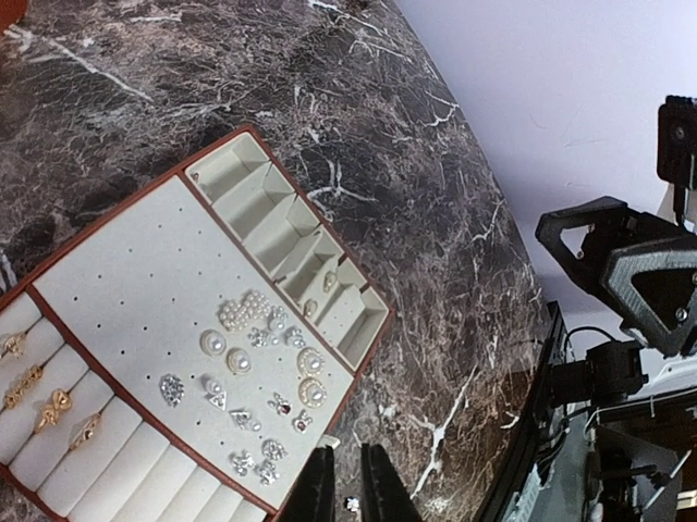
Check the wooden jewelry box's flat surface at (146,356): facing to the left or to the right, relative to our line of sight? To the right.
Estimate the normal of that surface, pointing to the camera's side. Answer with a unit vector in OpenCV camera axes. x=0.67, y=-0.29, z=-0.68
